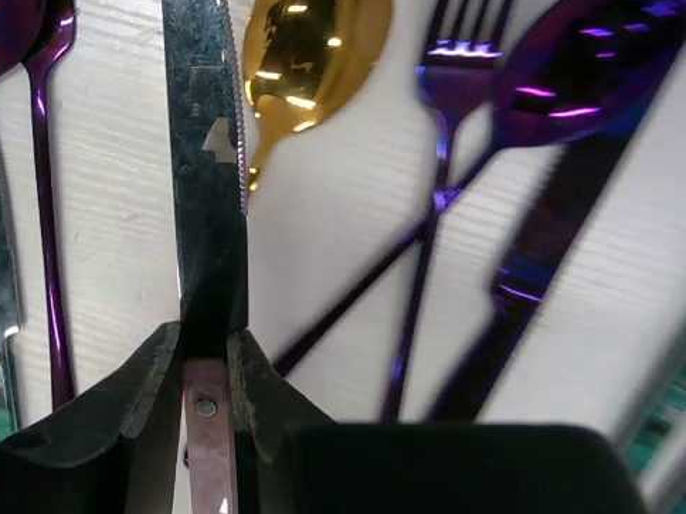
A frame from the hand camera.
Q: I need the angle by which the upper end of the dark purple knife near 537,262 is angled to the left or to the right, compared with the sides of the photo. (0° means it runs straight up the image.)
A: To the right by 28 degrees
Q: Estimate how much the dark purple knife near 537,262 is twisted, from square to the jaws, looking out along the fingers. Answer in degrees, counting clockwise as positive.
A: 24
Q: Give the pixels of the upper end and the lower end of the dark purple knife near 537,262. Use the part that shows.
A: 642,66 and 447,430
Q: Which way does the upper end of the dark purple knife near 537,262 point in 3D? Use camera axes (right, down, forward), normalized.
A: x=0.39, y=-0.91, z=-0.14
